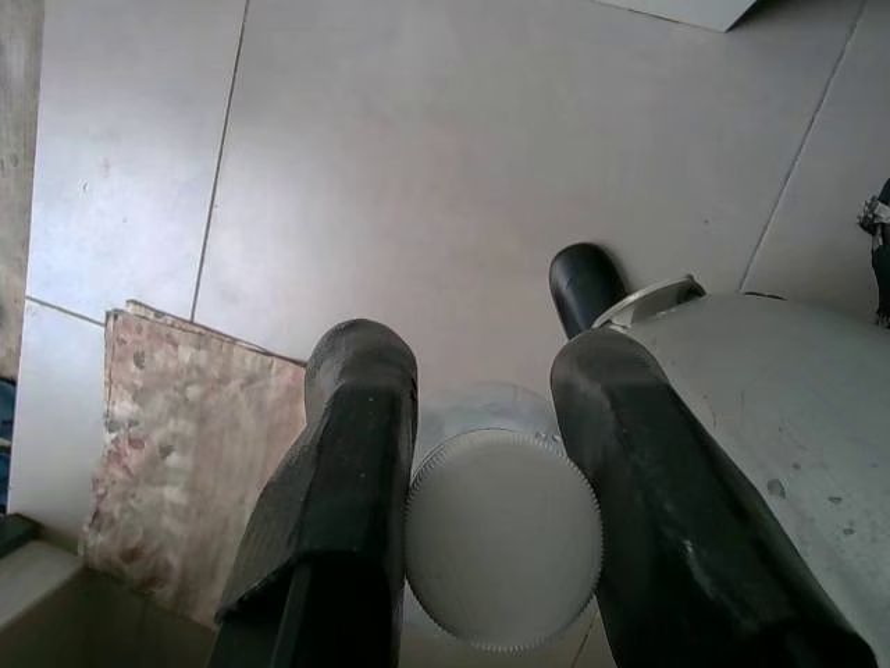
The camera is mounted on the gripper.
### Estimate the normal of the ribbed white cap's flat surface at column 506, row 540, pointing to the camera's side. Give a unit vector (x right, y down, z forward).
[-0.06, -0.13, -0.99]

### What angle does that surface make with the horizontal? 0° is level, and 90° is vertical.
23 deg

